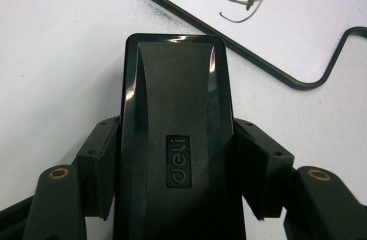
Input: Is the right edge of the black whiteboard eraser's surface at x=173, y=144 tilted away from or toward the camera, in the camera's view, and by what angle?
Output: Away by 7°.
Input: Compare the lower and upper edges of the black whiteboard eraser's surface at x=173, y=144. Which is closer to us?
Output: Lower.
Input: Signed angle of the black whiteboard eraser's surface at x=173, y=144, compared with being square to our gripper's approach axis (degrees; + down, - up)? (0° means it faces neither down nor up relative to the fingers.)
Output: -35
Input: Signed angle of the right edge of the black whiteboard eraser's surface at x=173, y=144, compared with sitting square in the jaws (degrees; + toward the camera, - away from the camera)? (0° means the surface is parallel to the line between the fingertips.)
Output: -2
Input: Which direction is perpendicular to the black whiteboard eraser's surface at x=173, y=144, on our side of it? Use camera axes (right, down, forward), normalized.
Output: (0.15, -0.30, -0.94)
